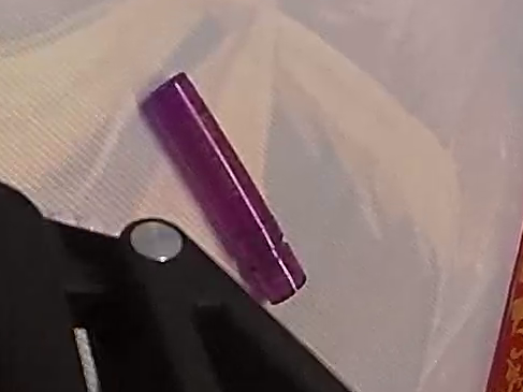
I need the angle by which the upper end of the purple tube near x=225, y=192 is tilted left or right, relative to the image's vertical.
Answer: left by 31°
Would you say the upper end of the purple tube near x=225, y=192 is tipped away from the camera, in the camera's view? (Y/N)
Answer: N
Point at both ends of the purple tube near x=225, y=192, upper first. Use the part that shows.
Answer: x=158, y=86 and x=287, y=298
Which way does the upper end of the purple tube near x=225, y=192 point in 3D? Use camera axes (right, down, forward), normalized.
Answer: (-0.54, -0.80, -0.24)
